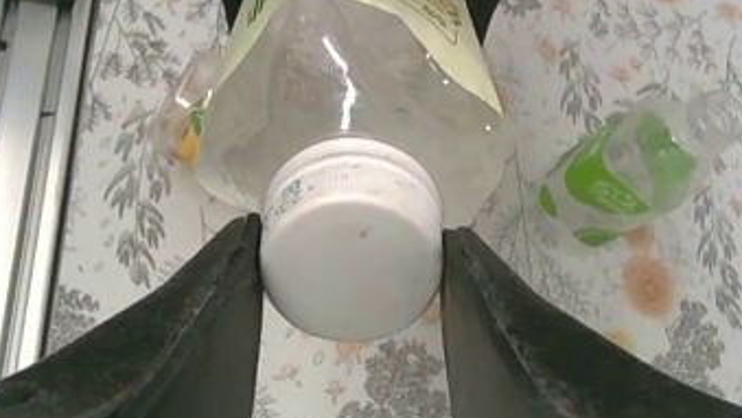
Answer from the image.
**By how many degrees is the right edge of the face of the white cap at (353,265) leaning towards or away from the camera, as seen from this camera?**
away from the camera by 1 degree

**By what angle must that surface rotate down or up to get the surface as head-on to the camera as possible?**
turn it up by 33 degrees

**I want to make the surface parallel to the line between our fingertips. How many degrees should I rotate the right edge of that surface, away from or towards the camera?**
turn it towards the camera by 1 degree

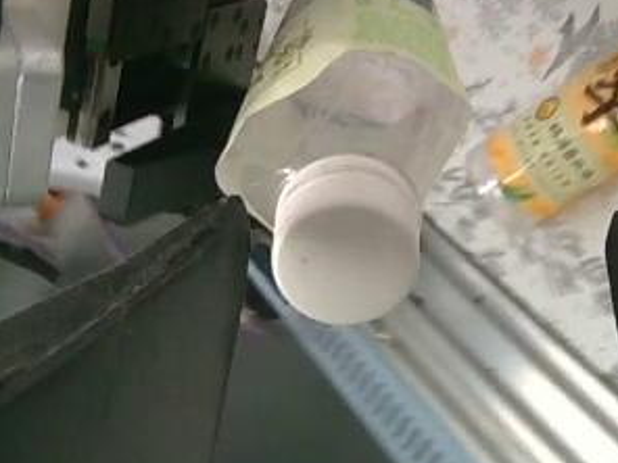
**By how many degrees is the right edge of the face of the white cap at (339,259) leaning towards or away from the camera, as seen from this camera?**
0 degrees

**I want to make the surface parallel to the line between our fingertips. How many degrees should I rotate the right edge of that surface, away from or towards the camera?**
turn it towards the camera by 7 degrees

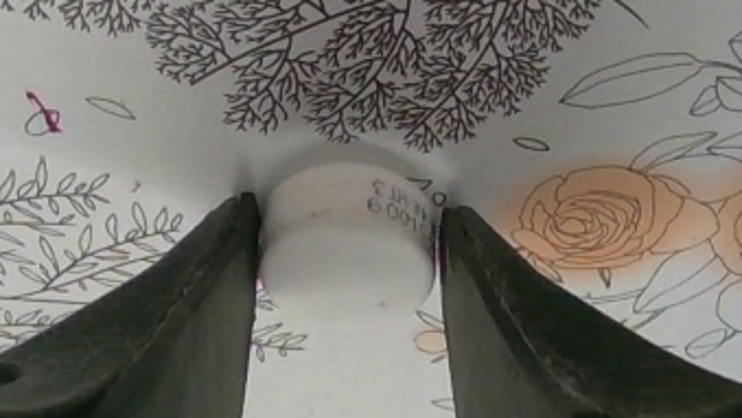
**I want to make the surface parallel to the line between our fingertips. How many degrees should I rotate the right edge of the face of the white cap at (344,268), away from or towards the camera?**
turn it away from the camera by 2 degrees

